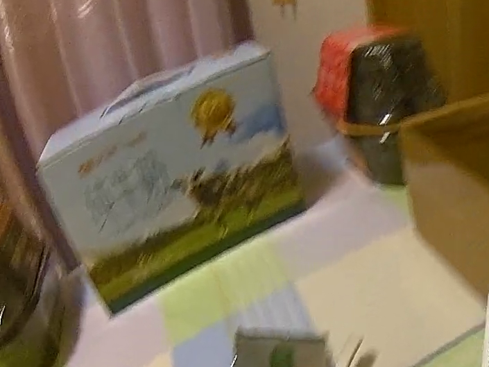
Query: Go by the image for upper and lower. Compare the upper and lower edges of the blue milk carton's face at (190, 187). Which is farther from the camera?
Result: lower
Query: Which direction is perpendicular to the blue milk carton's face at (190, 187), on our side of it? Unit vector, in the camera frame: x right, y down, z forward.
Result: (0.26, 0.31, -0.91)
